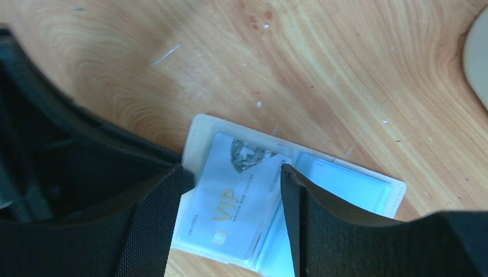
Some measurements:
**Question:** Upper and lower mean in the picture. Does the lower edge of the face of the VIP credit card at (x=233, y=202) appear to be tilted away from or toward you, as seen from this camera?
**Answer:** Away from me

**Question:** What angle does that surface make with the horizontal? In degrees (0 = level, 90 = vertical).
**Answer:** 2°

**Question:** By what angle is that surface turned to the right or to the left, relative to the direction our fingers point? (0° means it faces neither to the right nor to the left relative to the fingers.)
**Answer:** 2° to the right

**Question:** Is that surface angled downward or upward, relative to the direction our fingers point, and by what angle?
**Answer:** 39° upward

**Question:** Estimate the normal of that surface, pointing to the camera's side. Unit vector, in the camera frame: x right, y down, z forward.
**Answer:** x=0.03, y=0.20, z=-0.98

